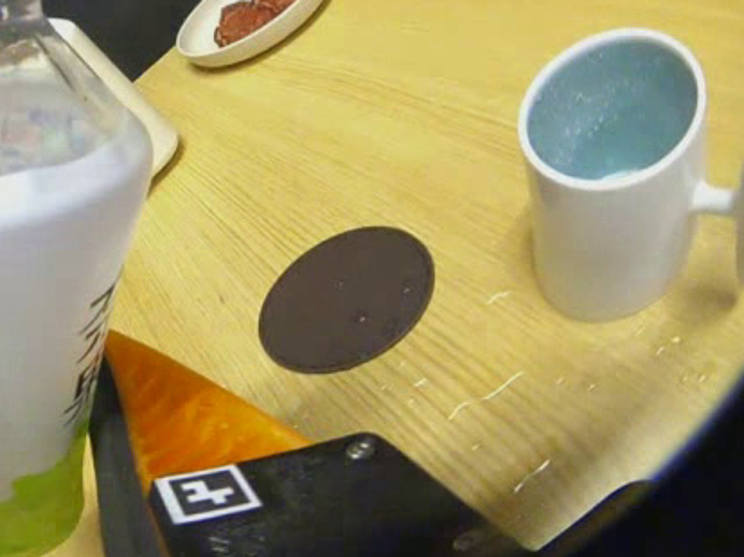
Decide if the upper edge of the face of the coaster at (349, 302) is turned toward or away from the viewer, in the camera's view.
away
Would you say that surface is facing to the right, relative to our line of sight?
no
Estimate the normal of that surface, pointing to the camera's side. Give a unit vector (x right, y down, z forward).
[-0.29, -0.54, -0.79]
